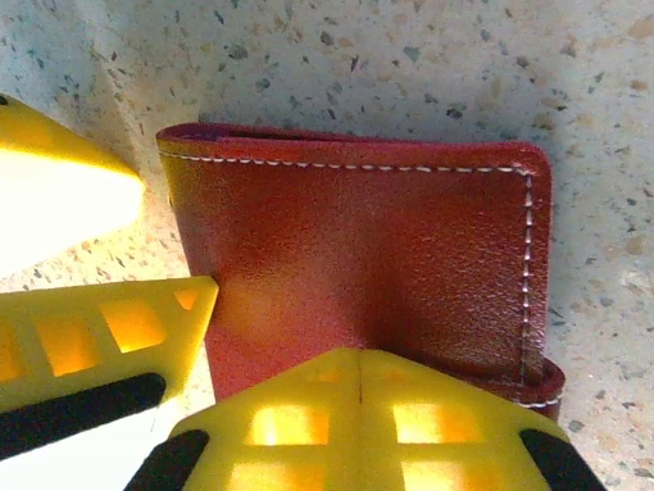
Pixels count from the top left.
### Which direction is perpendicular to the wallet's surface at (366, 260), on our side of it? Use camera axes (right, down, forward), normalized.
(-0.45, 0.47, -0.76)

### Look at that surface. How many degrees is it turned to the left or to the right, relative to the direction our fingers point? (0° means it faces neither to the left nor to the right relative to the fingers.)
left by 24 deg

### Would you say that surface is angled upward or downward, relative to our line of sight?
down

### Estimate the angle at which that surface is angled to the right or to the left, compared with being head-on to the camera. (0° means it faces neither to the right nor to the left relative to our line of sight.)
left by 27 deg

